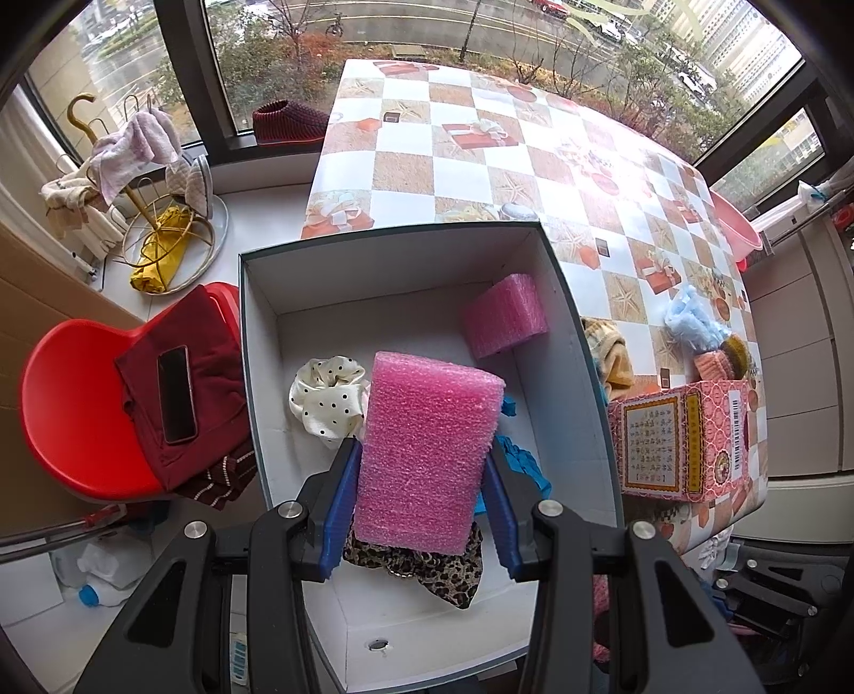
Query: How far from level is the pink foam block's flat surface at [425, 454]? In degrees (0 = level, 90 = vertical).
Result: 17 deg
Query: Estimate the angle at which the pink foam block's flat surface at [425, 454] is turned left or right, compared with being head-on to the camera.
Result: Right by 2 deg
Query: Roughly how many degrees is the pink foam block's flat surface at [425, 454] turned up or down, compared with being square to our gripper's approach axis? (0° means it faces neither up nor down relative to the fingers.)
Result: Up by 12 deg
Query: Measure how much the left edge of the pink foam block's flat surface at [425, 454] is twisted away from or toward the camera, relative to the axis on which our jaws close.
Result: 0 deg
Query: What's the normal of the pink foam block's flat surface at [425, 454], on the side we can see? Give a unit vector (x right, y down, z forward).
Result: (0.04, 0.01, -1.00)
